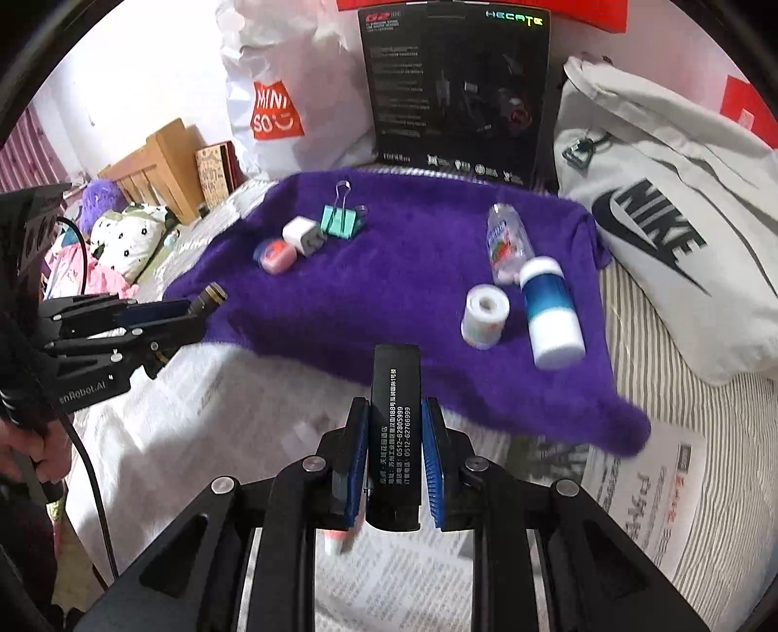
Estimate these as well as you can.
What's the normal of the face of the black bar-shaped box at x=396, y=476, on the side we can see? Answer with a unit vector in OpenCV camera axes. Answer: x=0.03, y=-0.47, z=-0.88
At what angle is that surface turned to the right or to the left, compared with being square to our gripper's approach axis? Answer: 3° right.
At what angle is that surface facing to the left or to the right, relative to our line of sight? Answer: 3° right.
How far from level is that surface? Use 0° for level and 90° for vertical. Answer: 11°.
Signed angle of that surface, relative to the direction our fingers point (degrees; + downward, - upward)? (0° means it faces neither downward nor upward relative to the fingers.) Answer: -40
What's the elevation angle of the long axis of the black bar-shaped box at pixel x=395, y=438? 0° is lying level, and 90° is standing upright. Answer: 5°.
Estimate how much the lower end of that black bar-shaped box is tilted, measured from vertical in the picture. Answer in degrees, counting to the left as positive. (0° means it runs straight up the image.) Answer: 1
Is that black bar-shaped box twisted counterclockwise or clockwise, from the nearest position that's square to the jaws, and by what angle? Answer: 1° CW.
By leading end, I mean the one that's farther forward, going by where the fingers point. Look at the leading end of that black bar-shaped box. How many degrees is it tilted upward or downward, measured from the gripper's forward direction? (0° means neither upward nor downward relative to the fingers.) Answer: 48° up.
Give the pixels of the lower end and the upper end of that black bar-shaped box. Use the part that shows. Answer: x=394, y=531 and x=396, y=344
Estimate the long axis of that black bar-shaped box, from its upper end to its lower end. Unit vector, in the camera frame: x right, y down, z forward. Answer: x=-0.02, y=0.86, z=-0.50
